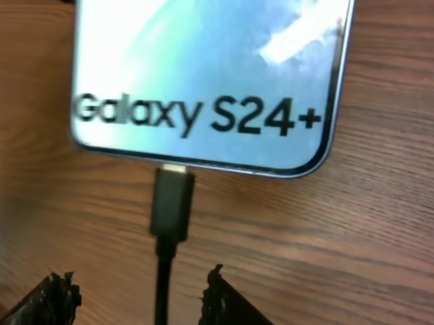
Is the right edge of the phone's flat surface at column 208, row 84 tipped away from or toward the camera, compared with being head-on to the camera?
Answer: toward the camera
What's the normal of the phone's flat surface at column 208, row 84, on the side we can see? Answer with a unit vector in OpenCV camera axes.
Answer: x=-0.25, y=0.02, z=-0.97
